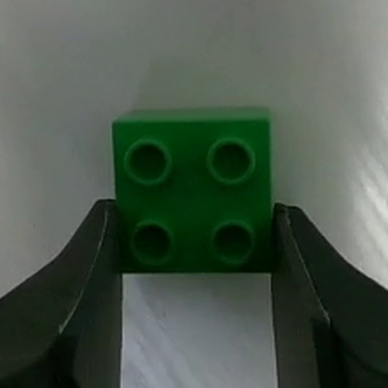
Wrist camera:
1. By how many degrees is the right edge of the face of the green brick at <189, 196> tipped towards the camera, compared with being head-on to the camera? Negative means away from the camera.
4
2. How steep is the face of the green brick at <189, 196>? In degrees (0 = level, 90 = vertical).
3°
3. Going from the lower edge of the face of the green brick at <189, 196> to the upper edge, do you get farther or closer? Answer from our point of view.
closer
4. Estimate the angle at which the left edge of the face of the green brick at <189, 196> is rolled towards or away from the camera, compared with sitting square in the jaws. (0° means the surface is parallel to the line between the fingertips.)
away by 3°
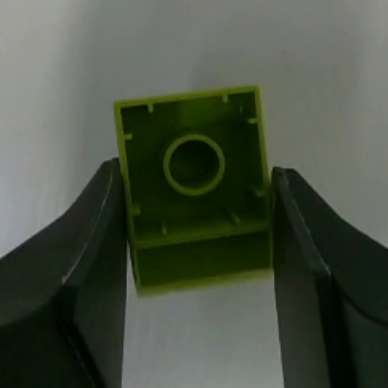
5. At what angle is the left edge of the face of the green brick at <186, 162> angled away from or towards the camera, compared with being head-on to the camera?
towards by 3°
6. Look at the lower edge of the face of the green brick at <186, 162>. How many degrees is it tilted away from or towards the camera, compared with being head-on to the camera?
away by 3°
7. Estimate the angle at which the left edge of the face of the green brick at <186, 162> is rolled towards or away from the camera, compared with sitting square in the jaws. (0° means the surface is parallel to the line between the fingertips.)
towards by 5°
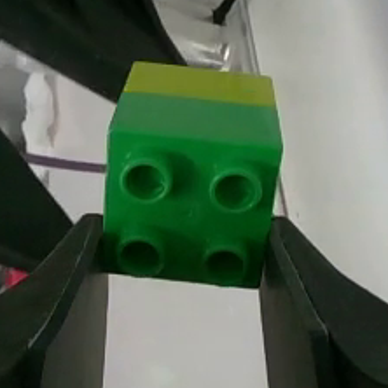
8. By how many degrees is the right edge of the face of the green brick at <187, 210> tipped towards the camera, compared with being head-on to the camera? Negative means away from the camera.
3
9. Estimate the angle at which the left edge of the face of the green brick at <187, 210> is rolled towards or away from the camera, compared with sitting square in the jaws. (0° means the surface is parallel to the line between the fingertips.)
away by 2°
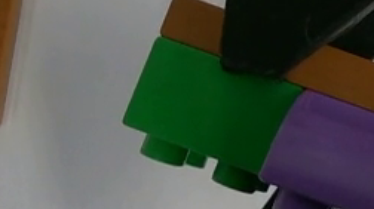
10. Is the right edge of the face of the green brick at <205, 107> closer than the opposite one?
yes
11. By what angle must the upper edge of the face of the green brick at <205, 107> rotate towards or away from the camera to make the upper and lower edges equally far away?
turn it towards the camera by 4°
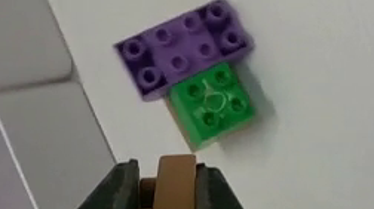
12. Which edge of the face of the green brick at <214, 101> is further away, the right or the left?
right
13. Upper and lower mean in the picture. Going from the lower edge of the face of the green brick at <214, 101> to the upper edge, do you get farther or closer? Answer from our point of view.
farther
